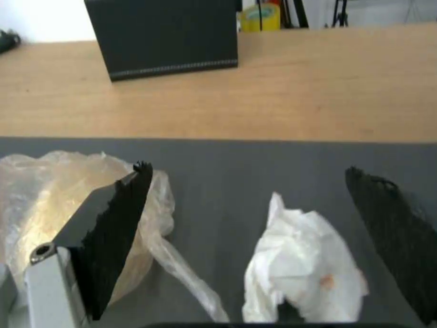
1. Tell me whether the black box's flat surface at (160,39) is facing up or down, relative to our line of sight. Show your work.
Normal (right, down, forward): (-0.03, 0.69, -0.72)
Result: Down.
